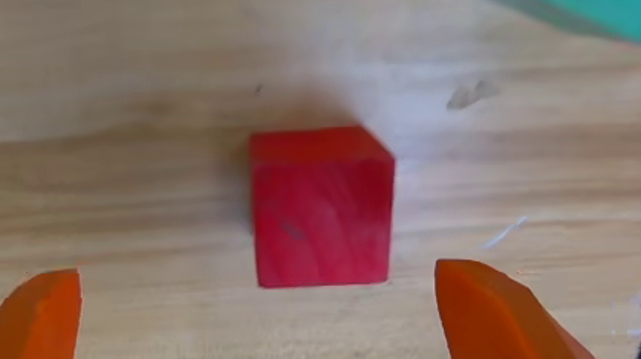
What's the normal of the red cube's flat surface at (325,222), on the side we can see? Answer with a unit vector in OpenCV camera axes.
x=0.12, y=0.27, z=-0.96
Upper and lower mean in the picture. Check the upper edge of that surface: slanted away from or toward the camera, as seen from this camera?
Toward the camera
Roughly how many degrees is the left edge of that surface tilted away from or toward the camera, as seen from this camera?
7° toward the camera
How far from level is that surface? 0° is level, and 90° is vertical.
2°
